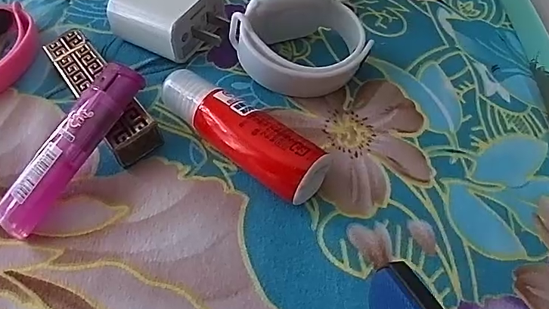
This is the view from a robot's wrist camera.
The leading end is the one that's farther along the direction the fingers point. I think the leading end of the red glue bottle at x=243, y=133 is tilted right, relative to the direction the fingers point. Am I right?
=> nope
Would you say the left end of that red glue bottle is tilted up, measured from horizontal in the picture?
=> yep
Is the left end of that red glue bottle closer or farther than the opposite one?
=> farther
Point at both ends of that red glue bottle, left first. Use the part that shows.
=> x=165, y=79 and x=319, y=188
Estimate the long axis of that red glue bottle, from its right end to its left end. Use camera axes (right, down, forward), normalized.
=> [-0.75, -0.53, 0.40]
